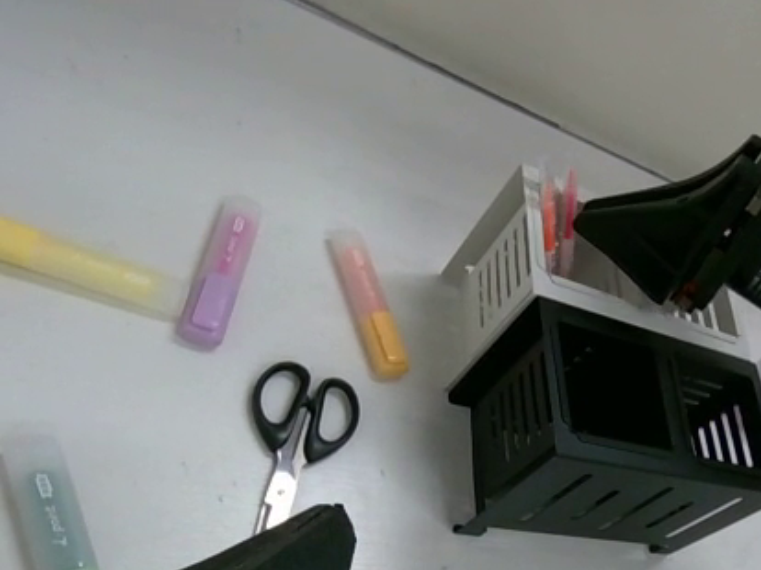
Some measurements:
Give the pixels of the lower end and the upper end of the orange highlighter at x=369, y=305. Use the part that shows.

x=397, y=377 and x=340, y=230

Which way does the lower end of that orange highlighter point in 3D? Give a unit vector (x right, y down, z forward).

x=0.29, y=0.79, z=-0.54

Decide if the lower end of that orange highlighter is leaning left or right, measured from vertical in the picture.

Right.

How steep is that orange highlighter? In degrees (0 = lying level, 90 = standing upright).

3 deg.

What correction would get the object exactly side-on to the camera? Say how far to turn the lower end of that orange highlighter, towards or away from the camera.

Turn it away from the camera by 32 deg.

